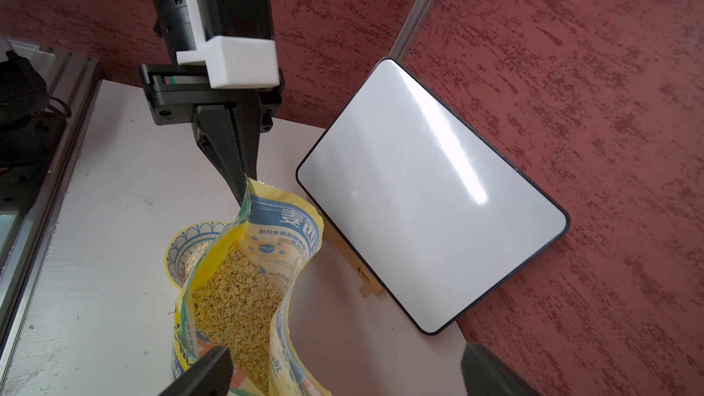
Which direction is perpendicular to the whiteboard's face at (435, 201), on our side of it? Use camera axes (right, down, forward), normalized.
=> (-0.34, -0.03, -0.94)
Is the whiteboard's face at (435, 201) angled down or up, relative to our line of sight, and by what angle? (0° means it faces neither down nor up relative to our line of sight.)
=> Up by 1°.
